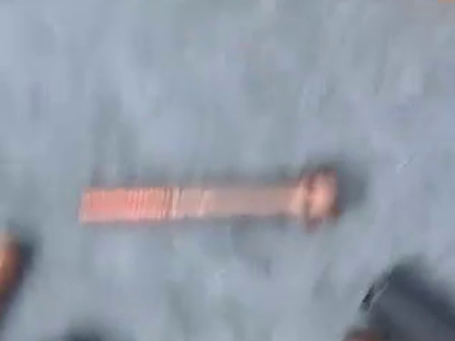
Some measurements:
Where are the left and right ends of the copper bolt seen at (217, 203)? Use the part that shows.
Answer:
(78, 208) and (339, 198)
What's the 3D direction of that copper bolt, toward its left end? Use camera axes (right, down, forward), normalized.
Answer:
x=-0.97, y=0.07, z=0.24
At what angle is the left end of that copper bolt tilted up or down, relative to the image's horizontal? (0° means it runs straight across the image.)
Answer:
down by 2 degrees
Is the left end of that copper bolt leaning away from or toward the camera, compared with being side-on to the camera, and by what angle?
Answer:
away by 16 degrees
